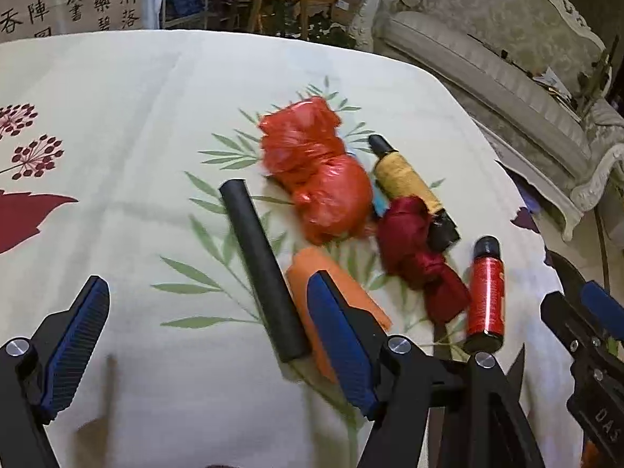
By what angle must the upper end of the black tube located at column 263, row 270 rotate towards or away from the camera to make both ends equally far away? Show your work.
Ends: upper column 228, row 180; lower column 295, row 359
Axis, lower to upper (right, down, forward): (-0.41, -0.81, 0.42)
Result: turn it towards the camera by 25 degrees

